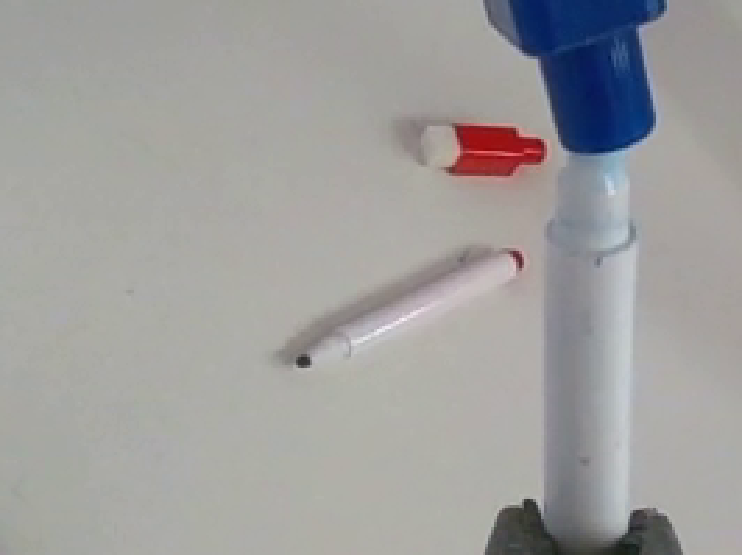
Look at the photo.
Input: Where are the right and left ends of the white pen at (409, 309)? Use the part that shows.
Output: (522, 254) and (294, 365)
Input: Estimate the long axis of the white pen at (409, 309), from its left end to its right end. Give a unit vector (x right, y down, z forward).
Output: (0.74, -0.34, 0.58)
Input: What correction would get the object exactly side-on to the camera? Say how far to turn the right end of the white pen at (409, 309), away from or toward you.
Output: Turn it 37° toward me
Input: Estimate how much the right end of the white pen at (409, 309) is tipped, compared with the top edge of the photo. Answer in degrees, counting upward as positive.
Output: 26
